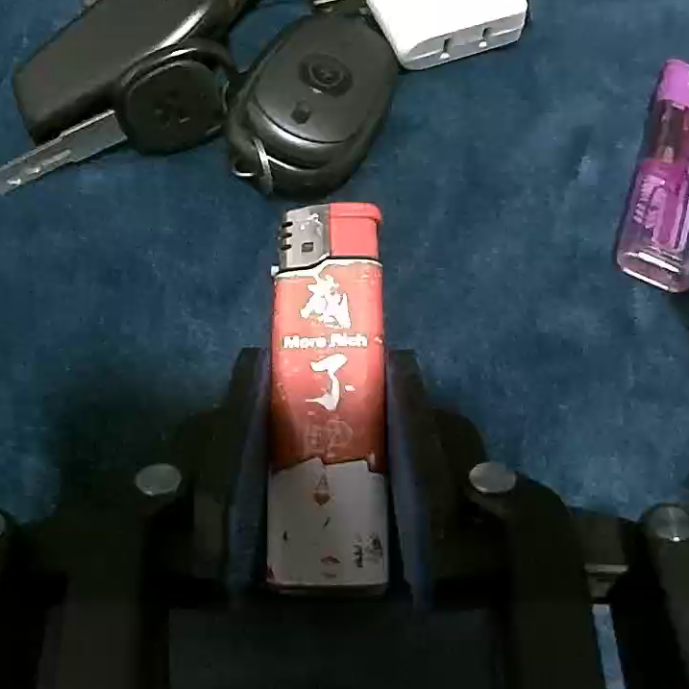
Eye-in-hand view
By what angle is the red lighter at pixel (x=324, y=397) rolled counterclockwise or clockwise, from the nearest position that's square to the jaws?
1° counterclockwise
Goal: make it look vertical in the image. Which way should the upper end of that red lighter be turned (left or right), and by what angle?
turn it 1° right
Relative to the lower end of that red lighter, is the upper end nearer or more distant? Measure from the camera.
more distant
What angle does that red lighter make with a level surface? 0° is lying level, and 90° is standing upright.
1°
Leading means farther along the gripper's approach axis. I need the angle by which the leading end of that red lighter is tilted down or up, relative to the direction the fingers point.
48° up
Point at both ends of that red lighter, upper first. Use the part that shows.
(x=323, y=203) and (x=327, y=590)
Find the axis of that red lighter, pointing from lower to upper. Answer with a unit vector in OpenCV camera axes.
(-0.02, -0.97, 0.26)
